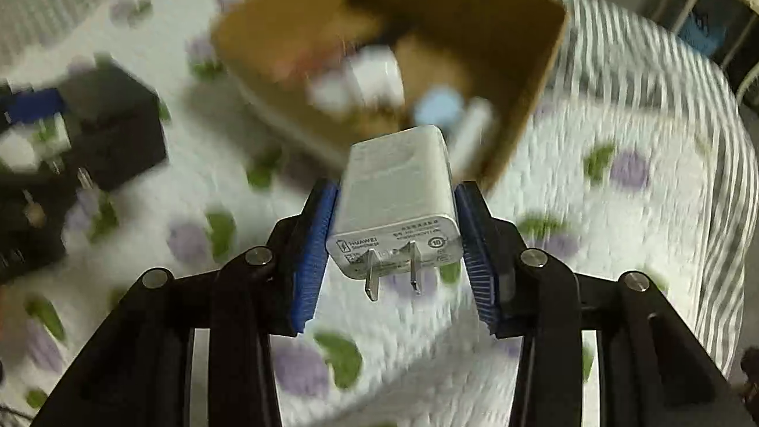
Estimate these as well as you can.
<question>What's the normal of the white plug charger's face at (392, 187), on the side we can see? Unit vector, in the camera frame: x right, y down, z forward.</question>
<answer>(-0.26, -0.71, -0.66)</answer>
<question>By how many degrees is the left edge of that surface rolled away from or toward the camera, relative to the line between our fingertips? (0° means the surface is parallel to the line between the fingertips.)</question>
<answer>Away from the camera by 14°.</answer>
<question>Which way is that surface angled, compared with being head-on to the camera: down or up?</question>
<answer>Up.</answer>
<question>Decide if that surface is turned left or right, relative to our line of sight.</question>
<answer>Left.</answer>
